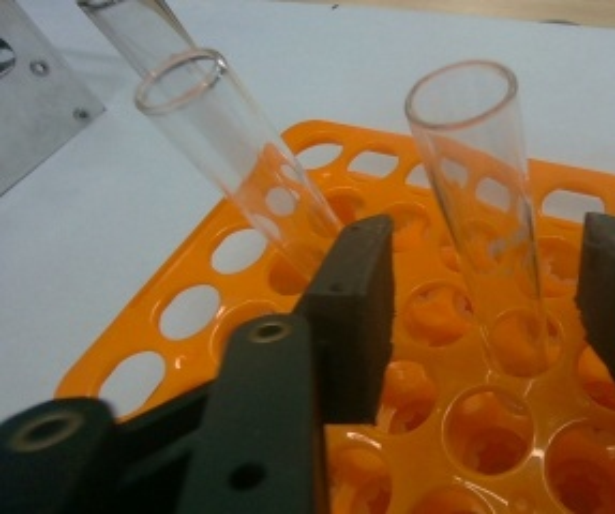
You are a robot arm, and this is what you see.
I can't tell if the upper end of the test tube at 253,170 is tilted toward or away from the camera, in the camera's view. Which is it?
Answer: toward
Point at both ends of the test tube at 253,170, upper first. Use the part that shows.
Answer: 160,65 and 331,257
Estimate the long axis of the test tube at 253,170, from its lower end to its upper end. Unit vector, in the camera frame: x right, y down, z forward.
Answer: [-0.48, -0.52, -0.71]
